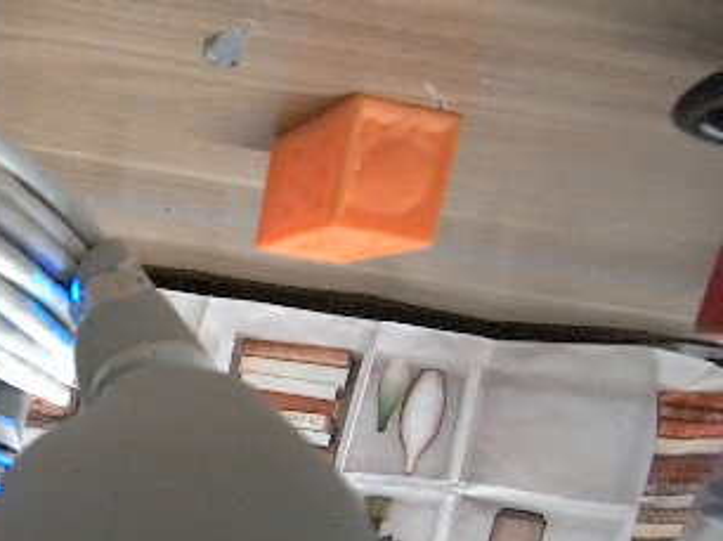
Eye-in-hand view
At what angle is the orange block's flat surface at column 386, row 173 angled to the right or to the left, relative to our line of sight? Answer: 43° right
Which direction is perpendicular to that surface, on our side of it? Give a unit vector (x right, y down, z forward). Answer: [0.67, -0.06, -0.74]
